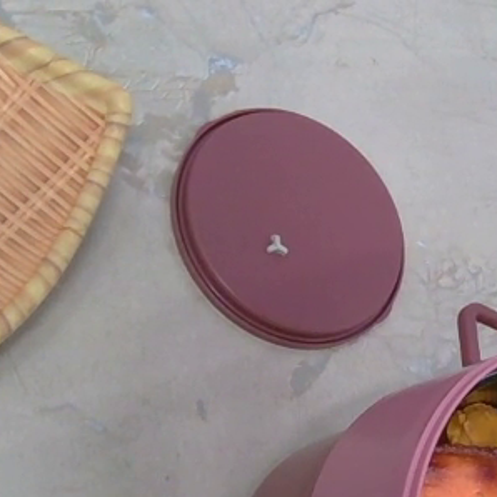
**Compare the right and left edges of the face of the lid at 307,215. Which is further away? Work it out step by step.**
Normal (right, down, forward): (0.39, -0.41, -0.83)
Result: the right edge

